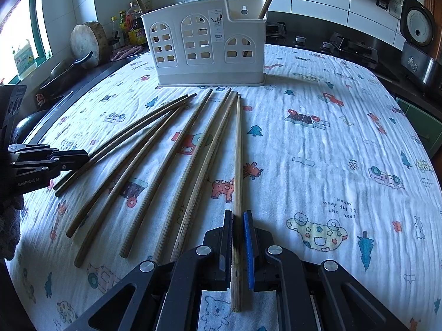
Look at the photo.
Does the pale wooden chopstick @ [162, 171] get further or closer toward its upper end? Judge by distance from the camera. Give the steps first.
Ends: upper [212, 89]; lower [123, 257]
Axis, lower to upper (right, down, forward): x=0.26, y=-0.76, z=0.59
Result: Further

